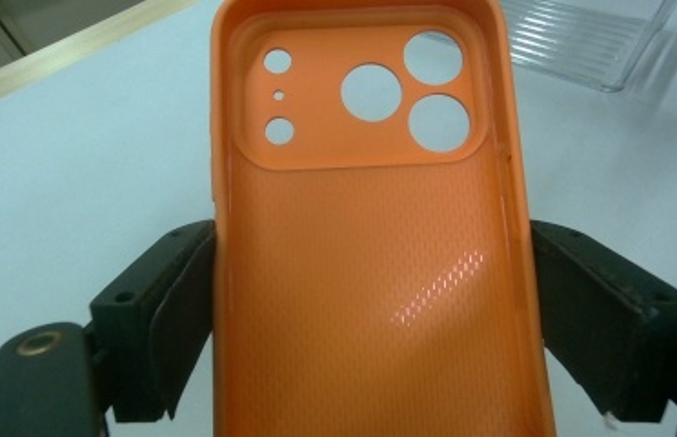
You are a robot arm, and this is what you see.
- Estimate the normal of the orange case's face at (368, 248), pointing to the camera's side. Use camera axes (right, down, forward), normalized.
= (0.02, -0.16, -0.99)
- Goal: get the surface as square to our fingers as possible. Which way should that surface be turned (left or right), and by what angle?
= 0 degrees
